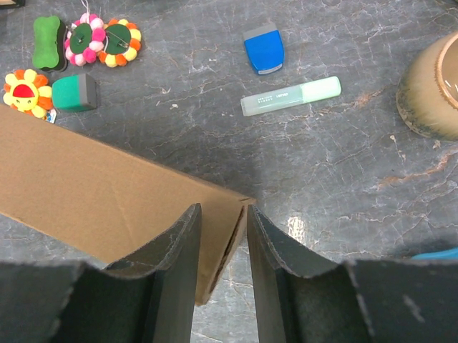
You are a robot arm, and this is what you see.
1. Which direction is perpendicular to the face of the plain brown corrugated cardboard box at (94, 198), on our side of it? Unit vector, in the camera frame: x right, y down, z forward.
(-0.12, -0.31, -0.94)
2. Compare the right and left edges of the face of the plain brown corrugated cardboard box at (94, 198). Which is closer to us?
right
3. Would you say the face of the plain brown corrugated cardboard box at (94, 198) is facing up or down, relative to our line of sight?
up
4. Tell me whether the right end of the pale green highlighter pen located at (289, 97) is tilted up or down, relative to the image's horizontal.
up
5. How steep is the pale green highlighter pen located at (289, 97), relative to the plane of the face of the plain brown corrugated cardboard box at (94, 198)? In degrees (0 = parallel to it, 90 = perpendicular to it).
5°
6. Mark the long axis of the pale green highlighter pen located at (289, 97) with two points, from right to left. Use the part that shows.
(340, 85) and (242, 108)
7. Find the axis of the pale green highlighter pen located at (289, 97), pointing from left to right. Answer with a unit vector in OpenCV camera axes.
(0.97, -0.20, -0.15)
